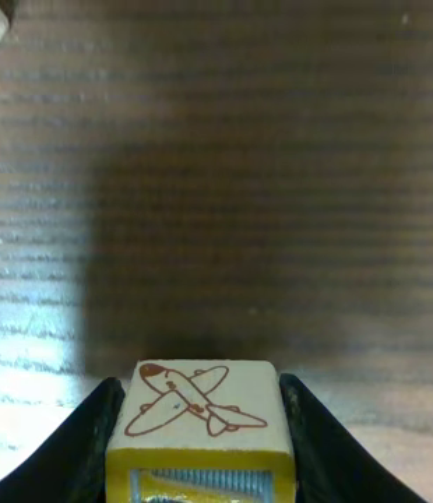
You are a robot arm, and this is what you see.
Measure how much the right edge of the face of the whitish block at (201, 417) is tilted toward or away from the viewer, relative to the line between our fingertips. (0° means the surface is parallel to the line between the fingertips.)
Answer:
2° toward
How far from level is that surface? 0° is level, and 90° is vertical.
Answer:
85°
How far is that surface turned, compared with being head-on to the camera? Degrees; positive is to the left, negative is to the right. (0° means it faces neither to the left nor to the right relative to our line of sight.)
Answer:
2
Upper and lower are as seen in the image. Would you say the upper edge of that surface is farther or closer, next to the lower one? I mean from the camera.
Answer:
farther
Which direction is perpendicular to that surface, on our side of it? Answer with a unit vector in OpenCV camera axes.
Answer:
x=-0.01, y=-0.96, z=-0.27
